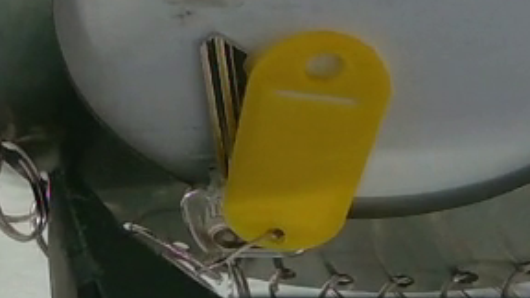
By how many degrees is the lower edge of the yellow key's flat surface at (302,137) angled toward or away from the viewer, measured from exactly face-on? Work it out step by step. Normal (right, down, forward): [0.00, 0.63, -0.78]
Result: away by 38 degrees
